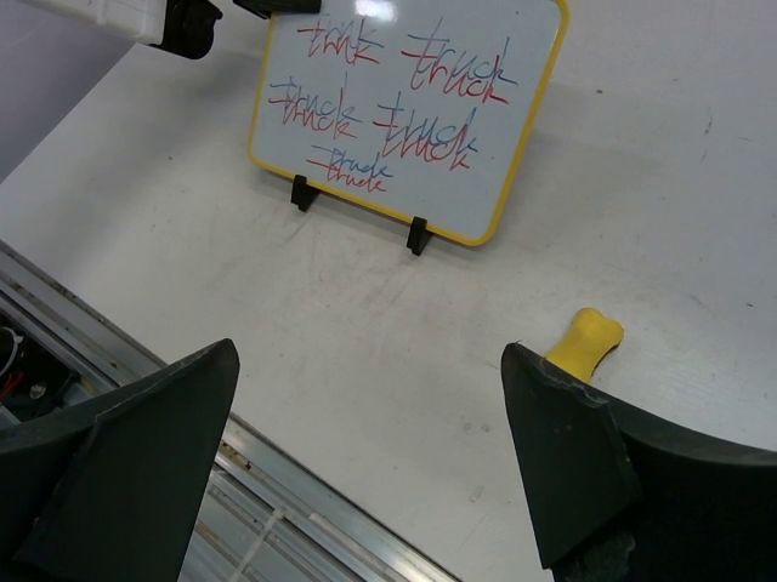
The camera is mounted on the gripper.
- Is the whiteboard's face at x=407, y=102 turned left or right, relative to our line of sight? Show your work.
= Normal (right, down, forward): (-0.49, 0.19, -0.85)
Result: left
